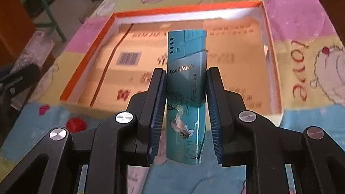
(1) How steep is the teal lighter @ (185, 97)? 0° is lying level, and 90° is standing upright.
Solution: 30 deg
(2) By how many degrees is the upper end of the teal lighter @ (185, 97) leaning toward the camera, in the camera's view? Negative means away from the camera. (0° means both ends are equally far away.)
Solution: -5
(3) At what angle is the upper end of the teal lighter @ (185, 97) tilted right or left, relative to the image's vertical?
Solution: 0 deg
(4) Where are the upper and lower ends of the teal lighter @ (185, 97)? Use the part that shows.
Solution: (185, 29) and (186, 164)
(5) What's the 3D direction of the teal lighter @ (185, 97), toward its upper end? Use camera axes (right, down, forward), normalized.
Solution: (0.01, -1.00, 0.08)
